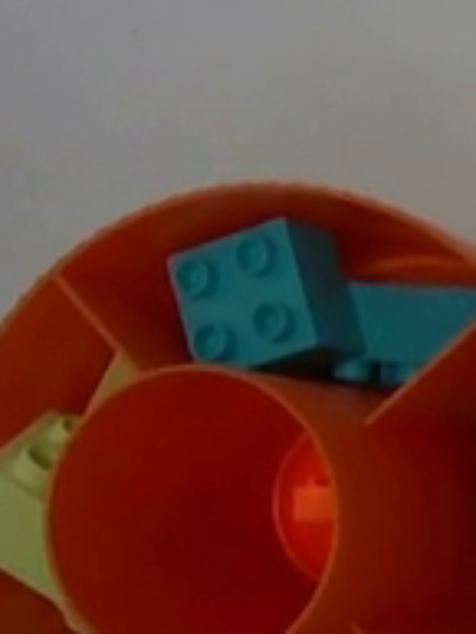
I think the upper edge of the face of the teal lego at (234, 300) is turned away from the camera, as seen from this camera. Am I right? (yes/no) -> yes
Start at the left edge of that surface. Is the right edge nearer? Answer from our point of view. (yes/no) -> yes
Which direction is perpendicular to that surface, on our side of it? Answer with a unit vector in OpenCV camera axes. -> [-0.61, -0.12, -0.79]
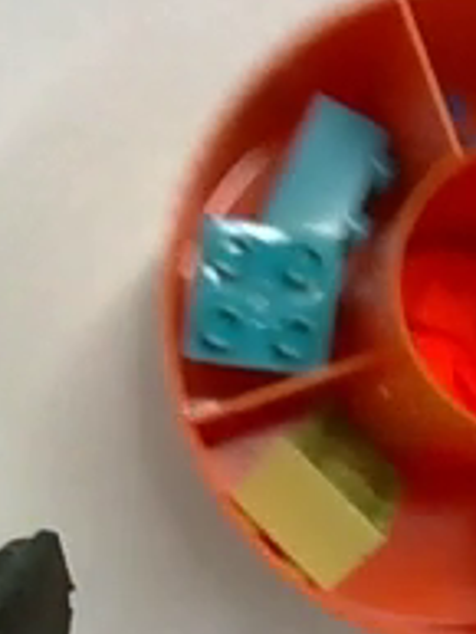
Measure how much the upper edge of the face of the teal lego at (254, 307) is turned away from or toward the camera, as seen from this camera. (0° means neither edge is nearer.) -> 6 degrees away
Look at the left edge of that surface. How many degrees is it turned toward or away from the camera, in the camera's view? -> 4 degrees toward
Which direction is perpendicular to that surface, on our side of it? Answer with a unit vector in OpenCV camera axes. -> [0.06, -0.09, -0.99]
